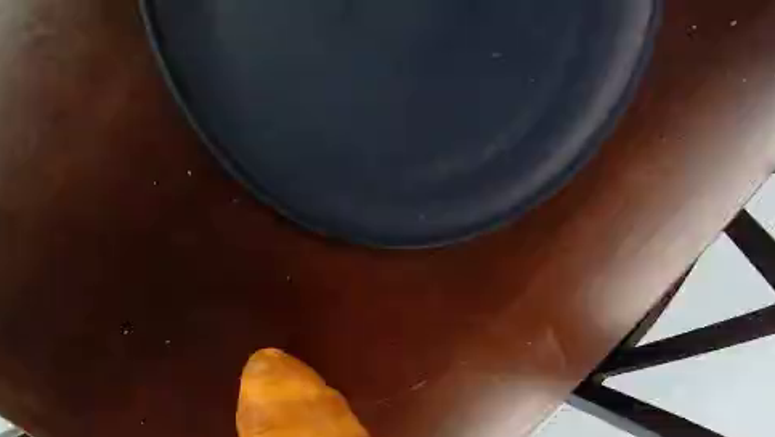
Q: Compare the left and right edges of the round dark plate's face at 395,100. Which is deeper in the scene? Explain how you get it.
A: Normal (right, down, forward): (0.19, -0.18, -0.97)
Result: Right.
